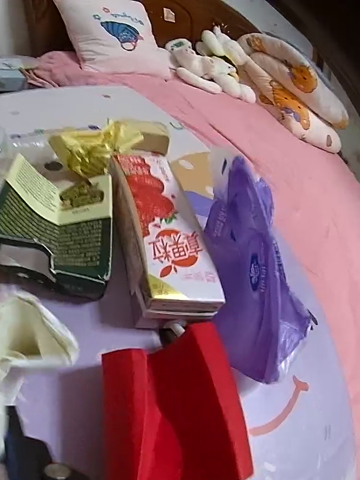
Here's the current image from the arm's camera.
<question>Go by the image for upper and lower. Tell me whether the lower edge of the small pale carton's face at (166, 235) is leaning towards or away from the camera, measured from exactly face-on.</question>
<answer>Towards</answer>
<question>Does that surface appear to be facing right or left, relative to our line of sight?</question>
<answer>Right</answer>
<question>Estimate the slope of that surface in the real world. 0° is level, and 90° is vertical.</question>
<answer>2 degrees</answer>
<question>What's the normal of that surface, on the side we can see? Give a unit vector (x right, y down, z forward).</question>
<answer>x=0.34, y=-0.65, z=-0.68</answer>
